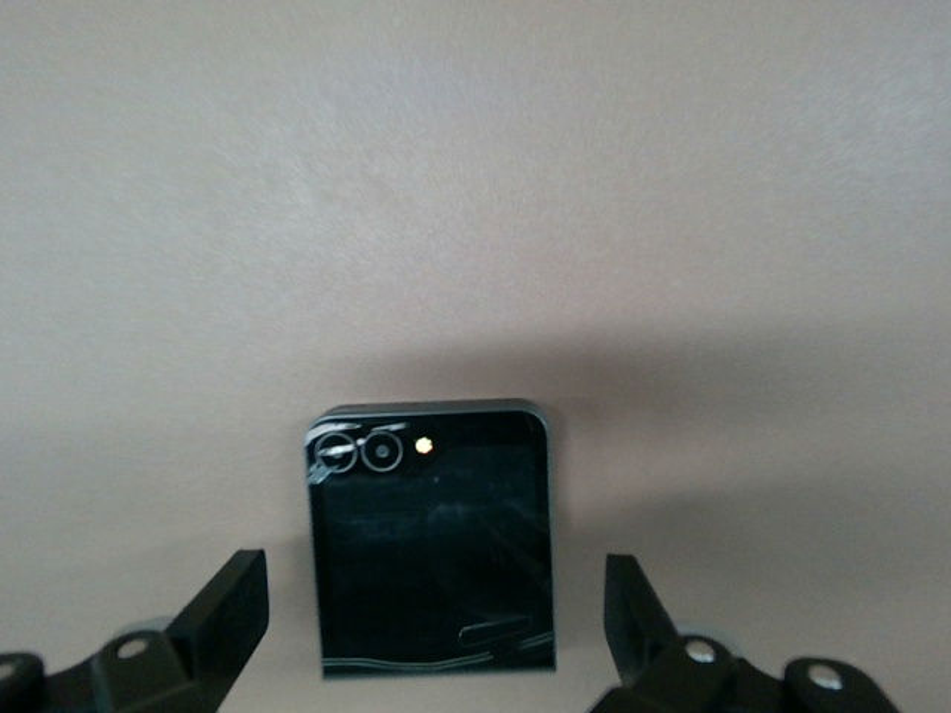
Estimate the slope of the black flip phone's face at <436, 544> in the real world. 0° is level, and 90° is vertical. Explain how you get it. Normal (right, down, forward): [-0.01, 0.10, -1.00]
Up: [-0.01, 0.10, -1.00]
Result: 0 deg
